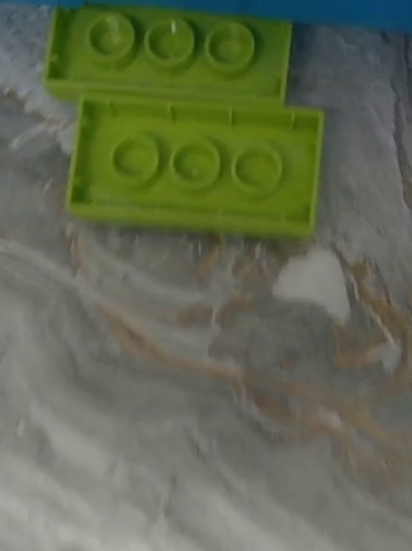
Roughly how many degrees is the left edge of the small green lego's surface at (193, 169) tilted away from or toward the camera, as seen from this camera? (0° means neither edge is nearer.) 2° away
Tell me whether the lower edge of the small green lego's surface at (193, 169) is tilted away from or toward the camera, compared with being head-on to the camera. toward
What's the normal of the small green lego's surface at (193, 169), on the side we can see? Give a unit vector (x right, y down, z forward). x=-0.01, y=-0.23, z=-0.97
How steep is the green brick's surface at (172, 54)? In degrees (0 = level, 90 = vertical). 6°
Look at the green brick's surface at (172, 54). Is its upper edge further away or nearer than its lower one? further away
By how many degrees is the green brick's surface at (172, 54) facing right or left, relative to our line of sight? 7° left
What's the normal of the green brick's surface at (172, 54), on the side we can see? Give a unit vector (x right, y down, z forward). x=-0.06, y=-0.11, z=-0.99
